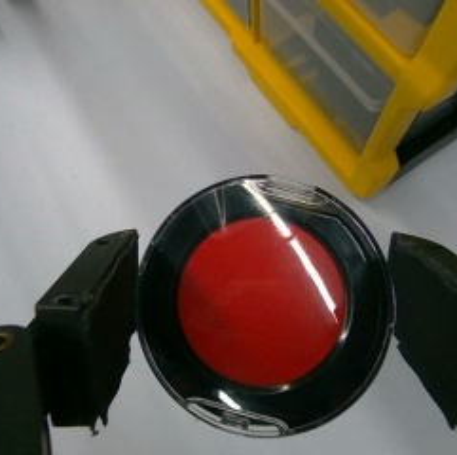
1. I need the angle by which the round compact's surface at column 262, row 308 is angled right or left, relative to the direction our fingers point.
Left by 3 degrees.
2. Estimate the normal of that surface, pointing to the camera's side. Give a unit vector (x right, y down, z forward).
x=-0.02, y=-0.19, z=-0.98
